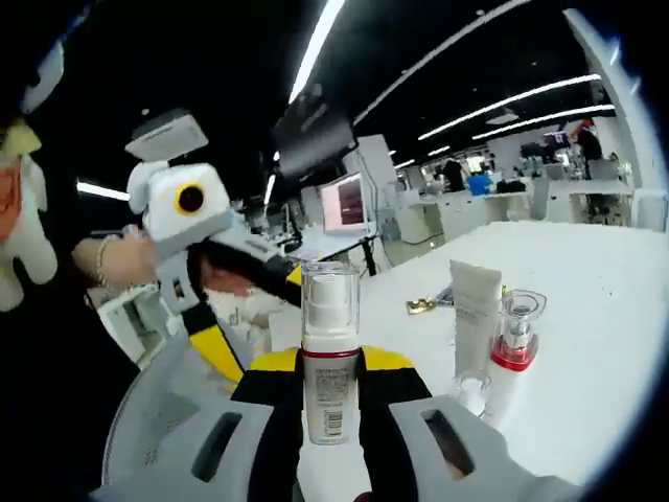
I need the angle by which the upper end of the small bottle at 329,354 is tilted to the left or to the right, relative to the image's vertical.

Left by 1 deg.

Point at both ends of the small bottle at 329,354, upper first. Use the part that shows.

328,263 and 331,444

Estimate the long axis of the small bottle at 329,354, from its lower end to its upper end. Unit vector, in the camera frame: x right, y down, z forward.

(-0.01, -1.00, 0.07)

